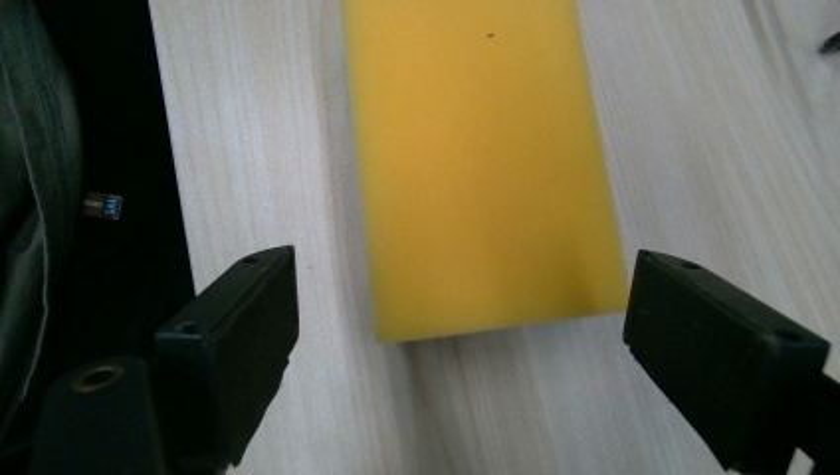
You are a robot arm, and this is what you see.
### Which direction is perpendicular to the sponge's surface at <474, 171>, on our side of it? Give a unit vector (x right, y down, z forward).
[-0.01, -0.11, -0.99]

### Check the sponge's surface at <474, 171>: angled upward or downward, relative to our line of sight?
up

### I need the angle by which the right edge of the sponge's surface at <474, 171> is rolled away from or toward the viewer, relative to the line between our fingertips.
1 deg toward

